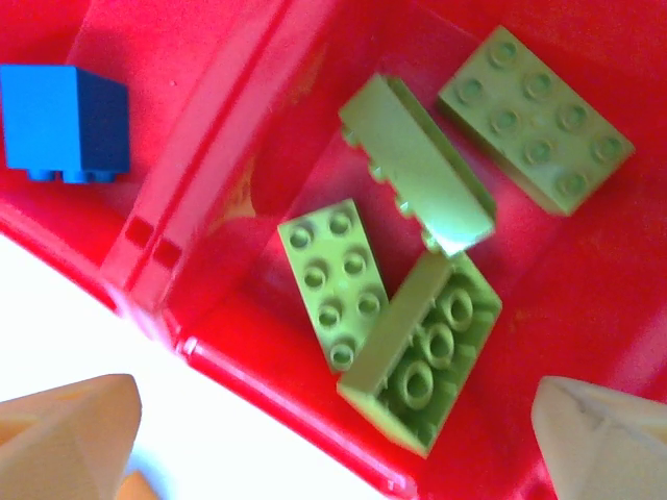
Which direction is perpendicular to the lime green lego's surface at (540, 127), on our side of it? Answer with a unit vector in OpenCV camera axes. x=-0.10, y=0.10, z=-0.99
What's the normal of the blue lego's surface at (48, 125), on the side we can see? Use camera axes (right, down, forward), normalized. x=-0.10, y=0.14, z=-0.98
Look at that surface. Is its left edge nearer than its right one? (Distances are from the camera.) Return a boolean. false
